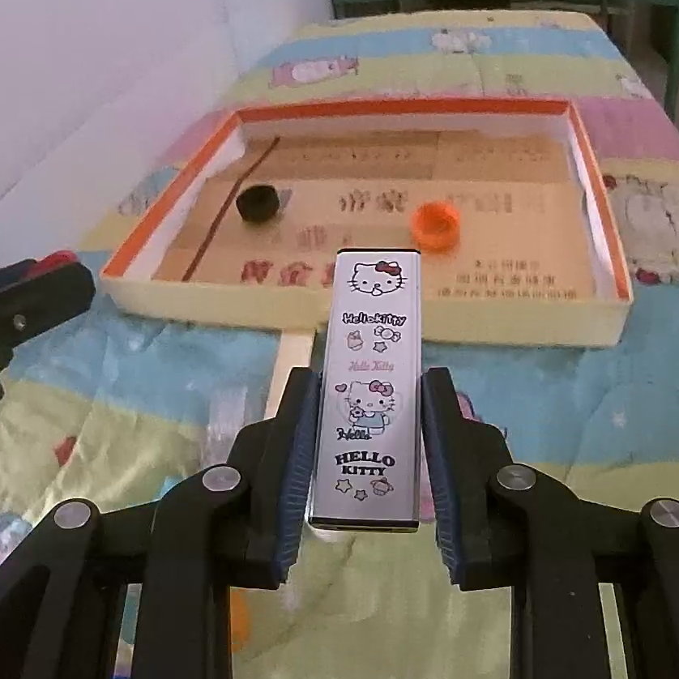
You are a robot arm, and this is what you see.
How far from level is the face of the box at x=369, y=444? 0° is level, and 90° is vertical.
15 degrees.
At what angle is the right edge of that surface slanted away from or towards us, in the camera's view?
1 degree towards.
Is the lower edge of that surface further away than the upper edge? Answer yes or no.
No.
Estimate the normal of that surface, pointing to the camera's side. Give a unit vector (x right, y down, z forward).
[-0.06, -0.44, -0.90]
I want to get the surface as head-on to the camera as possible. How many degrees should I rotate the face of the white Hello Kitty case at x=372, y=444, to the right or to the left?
0 degrees.
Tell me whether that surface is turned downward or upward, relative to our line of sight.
Up.
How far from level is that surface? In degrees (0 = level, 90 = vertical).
15 degrees.
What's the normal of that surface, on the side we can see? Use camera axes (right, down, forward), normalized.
[-0.06, -0.44, -0.90]
